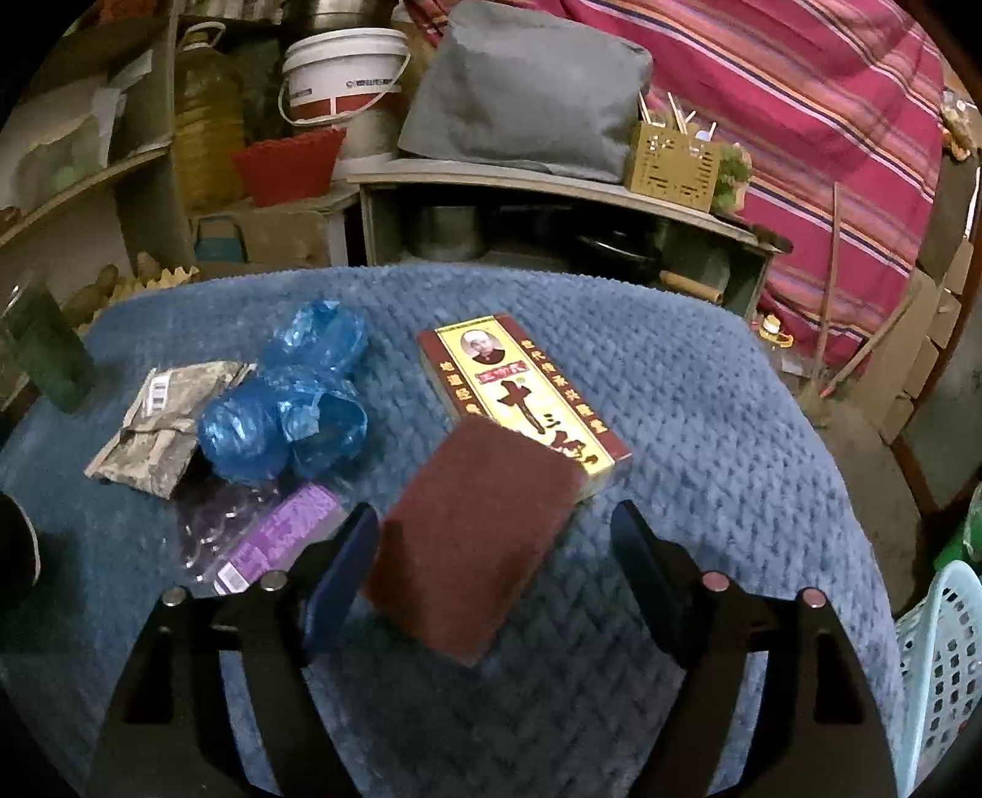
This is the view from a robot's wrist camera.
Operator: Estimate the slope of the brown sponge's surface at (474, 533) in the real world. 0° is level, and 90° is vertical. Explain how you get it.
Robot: Normal (right, down, forward): [-0.08, -0.58, -0.81]
Up: [0.04, -0.71, -0.70]
Result: 12 deg
